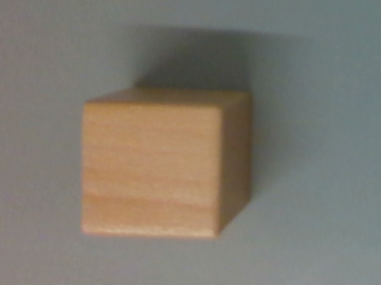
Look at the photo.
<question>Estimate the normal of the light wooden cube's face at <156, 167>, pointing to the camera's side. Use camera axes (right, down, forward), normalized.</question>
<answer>[-0.30, 0.15, -0.94]</answer>
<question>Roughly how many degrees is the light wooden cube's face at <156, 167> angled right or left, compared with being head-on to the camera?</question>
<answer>left by 19 degrees</answer>
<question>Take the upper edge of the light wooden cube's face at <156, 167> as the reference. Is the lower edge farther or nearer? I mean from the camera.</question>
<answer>farther</answer>
